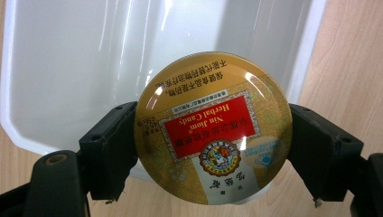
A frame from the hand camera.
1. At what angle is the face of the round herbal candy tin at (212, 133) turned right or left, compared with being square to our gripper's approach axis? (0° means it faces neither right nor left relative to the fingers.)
Left by 2 deg
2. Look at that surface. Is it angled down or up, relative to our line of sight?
Down
